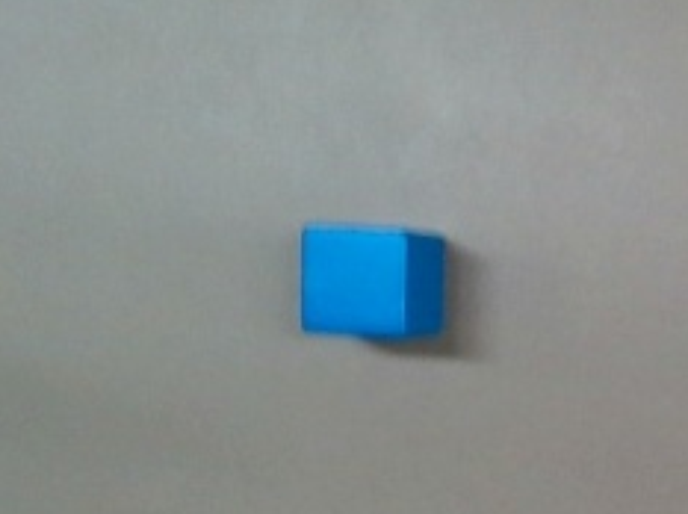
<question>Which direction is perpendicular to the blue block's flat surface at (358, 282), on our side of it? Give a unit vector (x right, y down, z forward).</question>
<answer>x=-0.40, y=-0.02, z=-0.92</answer>
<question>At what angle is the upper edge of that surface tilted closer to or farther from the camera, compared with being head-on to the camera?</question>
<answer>0°.</answer>
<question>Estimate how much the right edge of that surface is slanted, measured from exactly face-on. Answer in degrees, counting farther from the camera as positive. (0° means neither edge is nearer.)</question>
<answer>-23</answer>
